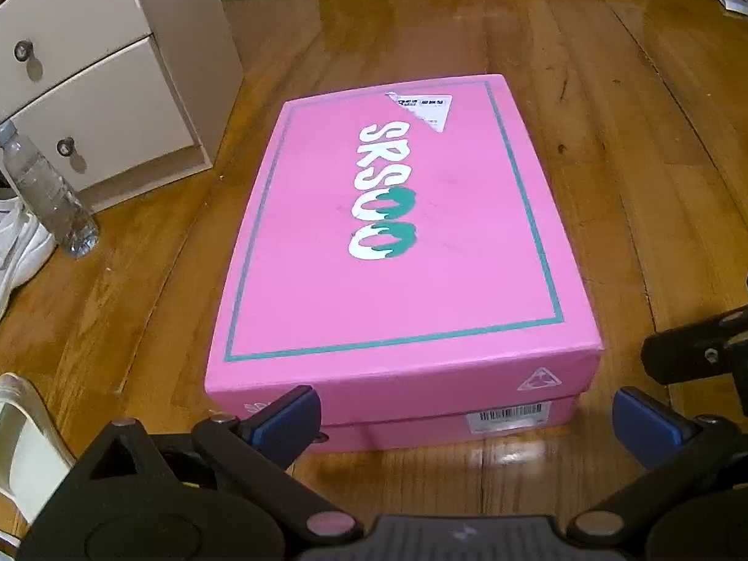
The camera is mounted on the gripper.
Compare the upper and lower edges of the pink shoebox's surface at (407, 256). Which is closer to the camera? the lower edge
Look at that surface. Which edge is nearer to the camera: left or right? the right edge
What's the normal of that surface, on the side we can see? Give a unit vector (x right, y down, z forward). [-0.21, -0.62, -0.76]
